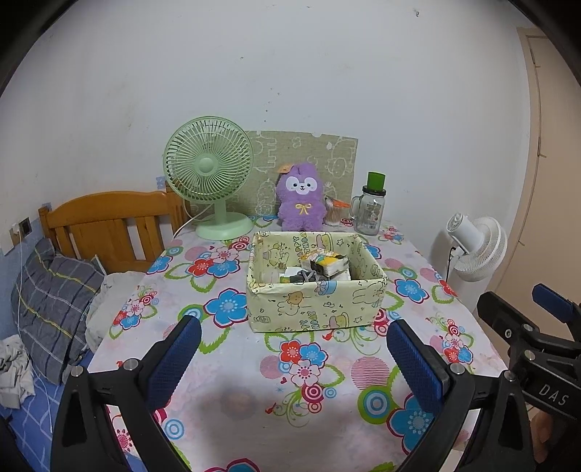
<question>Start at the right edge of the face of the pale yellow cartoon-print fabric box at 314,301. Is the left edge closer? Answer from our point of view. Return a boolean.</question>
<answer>True</answer>
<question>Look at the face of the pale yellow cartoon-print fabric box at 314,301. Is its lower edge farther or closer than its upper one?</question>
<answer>Farther.</answer>
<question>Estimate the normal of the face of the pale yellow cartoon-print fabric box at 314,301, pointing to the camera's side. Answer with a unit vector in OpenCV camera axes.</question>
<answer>(0.11, 0.44, -0.89)</answer>
